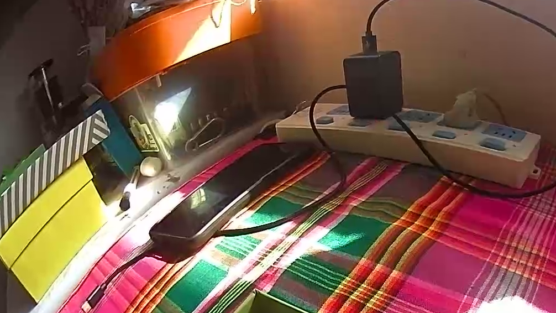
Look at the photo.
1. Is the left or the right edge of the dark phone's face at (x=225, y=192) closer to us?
Right.
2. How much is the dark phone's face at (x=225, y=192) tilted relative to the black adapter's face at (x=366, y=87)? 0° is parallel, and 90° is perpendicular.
88 degrees.
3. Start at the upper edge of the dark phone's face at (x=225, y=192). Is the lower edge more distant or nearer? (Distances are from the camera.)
Nearer.
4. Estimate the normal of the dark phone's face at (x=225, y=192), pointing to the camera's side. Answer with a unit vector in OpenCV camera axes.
(-0.25, -0.91, -0.34)
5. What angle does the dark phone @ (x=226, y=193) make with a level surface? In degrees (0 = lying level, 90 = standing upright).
1 degree.
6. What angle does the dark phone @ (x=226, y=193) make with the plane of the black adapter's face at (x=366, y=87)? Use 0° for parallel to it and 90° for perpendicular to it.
83 degrees.
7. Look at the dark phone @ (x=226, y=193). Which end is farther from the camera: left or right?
Right.
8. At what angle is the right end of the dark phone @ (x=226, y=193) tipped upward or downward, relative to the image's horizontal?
39 degrees up.
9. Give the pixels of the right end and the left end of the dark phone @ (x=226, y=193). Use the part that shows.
(x=305, y=137) and (x=155, y=259)
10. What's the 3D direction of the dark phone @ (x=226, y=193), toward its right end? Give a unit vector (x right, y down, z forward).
(0.63, -0.43, 0.65)
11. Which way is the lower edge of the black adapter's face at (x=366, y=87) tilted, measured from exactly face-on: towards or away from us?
Away.
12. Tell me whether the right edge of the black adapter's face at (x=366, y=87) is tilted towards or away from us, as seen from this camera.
Towards.
